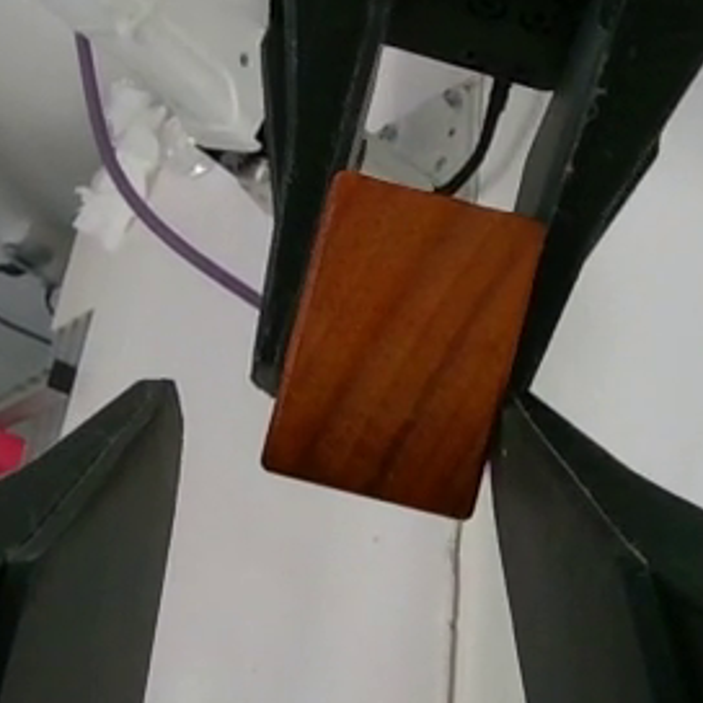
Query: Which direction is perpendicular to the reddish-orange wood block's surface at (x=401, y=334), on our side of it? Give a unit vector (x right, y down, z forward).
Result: [0.01, 0.01, -1.00]
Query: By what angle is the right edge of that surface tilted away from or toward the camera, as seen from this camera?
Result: 4 degrees away from the camera.
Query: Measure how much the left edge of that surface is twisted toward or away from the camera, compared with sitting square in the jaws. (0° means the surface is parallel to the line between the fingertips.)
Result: 0 degrees.
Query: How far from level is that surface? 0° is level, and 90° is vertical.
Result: 56 degrees.
